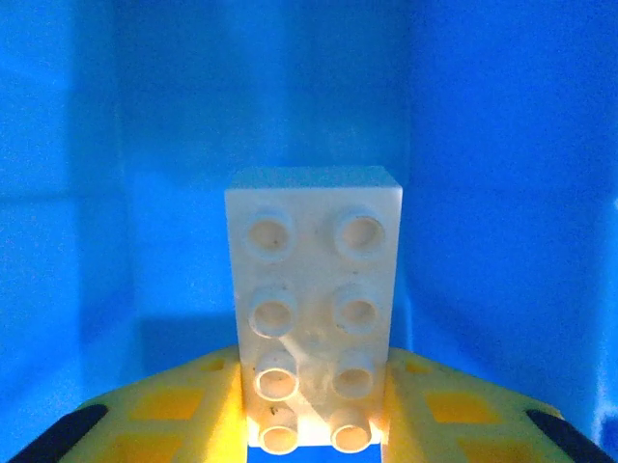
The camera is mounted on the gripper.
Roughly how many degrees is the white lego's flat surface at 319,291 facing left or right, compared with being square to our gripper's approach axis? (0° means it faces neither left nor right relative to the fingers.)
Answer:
2° right.
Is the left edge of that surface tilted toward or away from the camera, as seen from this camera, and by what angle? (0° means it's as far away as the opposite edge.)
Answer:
3° toward the camera.
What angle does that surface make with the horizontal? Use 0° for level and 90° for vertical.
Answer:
9°.
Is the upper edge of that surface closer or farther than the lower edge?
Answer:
Closer.
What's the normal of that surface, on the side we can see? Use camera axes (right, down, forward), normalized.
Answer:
[0.02, 0.31, -0.95]
